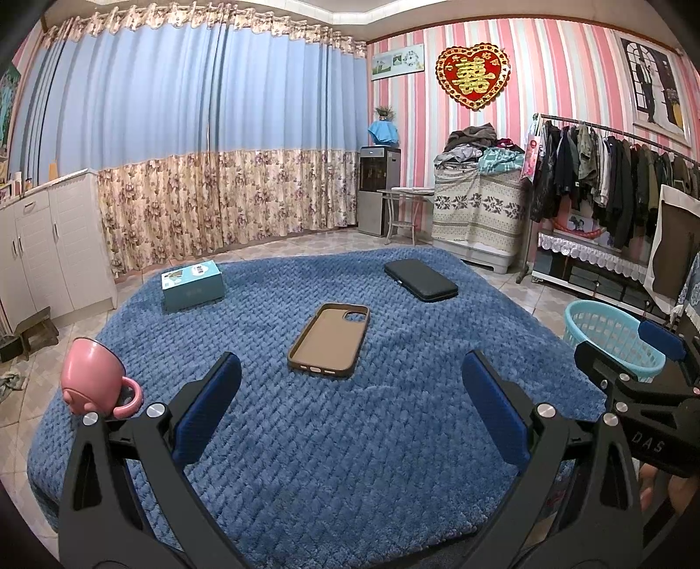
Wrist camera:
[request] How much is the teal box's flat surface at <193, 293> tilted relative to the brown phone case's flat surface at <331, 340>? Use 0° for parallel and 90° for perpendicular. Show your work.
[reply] Normal (right, down, forward): x=0.60, y=0.32, z=-0.73
Other normal: x=0.00, y=-0.93, z=-0.38
Result: 89 degrees
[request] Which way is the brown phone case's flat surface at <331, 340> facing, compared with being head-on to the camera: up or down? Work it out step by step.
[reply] Normal (right, down, forward): x=0.00, y=-0.93, z=-0.38
Result: Up
